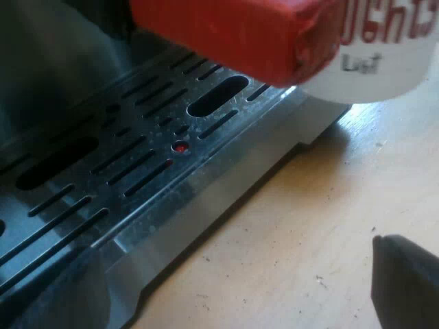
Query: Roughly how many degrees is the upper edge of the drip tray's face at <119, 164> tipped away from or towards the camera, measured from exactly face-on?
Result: 47 degrees away from the camera
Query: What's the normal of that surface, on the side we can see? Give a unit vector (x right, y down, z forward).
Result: [-0.07, -0.71, -0.70]
